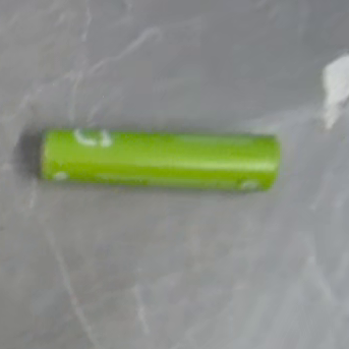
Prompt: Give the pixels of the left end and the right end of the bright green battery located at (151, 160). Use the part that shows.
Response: (40, 153) and (278, 167)

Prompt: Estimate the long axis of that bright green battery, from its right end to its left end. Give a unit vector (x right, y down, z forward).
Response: x=-0.97, y=-0.10, z=-0.24

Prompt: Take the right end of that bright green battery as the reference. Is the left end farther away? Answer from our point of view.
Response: nope

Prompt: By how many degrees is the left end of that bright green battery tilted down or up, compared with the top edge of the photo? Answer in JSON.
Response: {"direction": "up", "degrees": 3}

